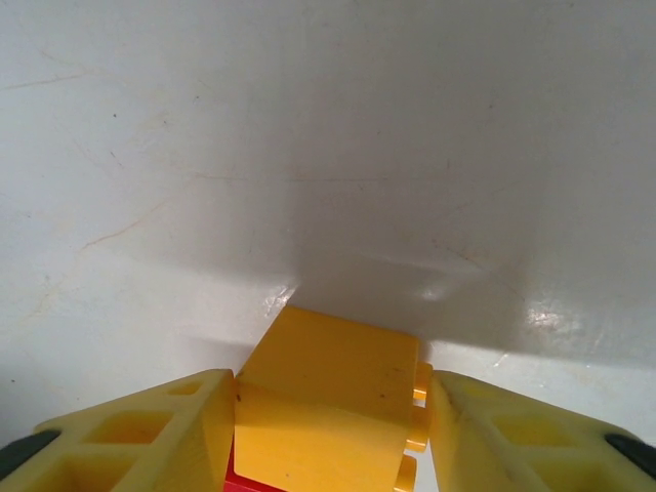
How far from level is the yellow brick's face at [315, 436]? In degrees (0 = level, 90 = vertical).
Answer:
2 deg.
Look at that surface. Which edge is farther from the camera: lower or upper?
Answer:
Lower.
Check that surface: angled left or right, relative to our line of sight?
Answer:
Left.
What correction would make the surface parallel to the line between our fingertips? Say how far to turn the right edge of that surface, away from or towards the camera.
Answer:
Turn it away from the camera by 14 deg.
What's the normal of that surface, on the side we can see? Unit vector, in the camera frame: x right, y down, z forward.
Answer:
[-0.25, 0.34, -0.91]
